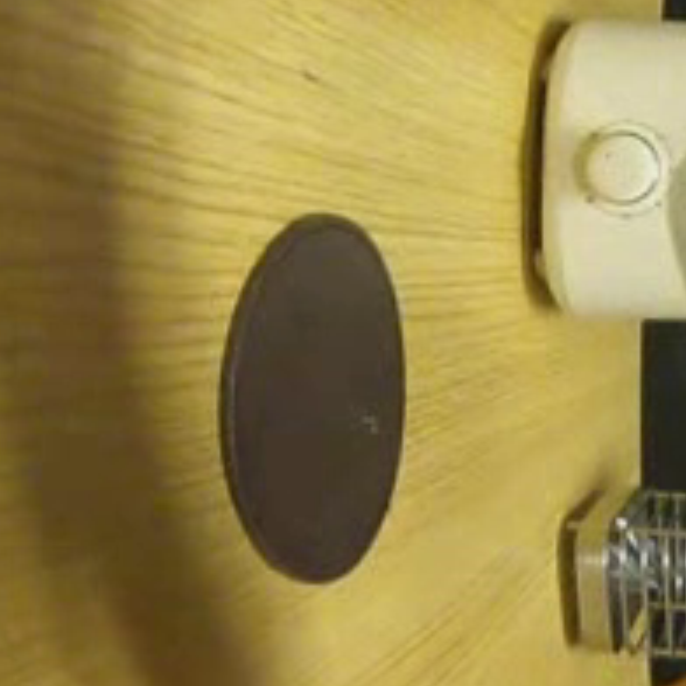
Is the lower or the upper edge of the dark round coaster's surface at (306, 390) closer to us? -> upper
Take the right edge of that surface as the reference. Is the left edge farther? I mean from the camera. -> no
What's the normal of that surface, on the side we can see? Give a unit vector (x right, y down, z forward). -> [0.89, 0.10, -0.45]
